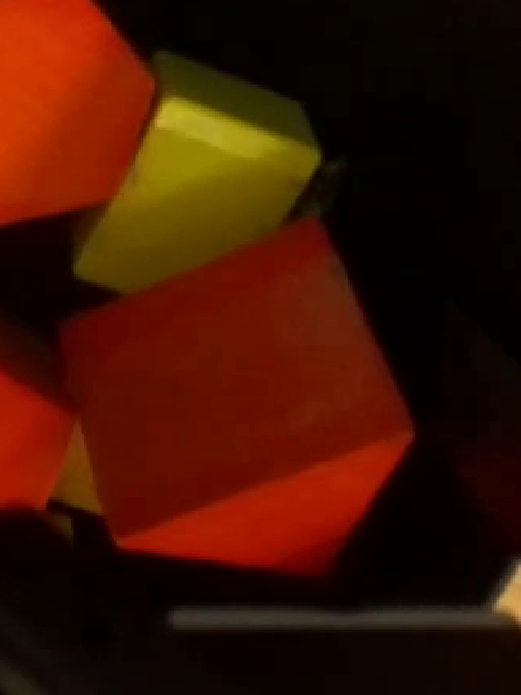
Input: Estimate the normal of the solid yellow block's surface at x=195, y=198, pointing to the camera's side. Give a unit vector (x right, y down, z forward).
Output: x=0.16, y=0.66, z=-0.74
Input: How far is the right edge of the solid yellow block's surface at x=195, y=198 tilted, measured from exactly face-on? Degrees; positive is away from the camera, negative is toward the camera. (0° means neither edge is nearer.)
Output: 8
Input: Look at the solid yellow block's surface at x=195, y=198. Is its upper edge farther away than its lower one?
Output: no
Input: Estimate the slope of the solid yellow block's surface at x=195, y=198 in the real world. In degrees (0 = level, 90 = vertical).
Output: 21 degrees
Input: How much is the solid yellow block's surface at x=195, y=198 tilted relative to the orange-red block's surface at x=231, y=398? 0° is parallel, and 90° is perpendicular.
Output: 76 degrees
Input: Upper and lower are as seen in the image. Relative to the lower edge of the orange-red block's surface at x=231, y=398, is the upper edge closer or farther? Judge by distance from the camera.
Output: farther
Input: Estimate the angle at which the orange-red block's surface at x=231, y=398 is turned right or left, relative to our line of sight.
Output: 19 degrees left
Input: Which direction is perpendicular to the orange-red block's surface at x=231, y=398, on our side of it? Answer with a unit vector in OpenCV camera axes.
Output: x=-0.27, y=-0.50, z=-0.82
